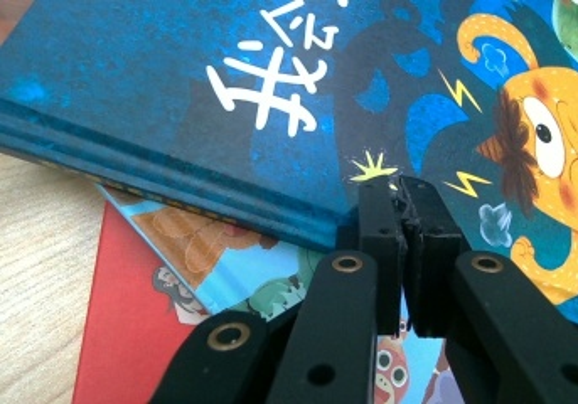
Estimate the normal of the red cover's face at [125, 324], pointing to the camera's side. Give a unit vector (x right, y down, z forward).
[0.19, -0.28, -0.94]
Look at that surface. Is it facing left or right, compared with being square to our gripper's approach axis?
right
